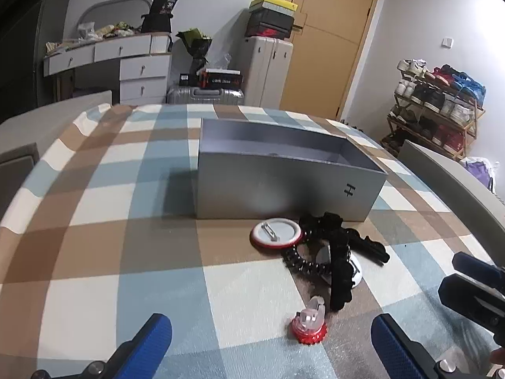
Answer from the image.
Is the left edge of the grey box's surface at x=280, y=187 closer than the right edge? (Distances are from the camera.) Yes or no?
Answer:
Yes.
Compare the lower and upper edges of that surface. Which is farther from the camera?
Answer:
Lower.
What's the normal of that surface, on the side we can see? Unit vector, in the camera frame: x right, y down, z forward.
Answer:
(0.17, 0.54, -0.83)
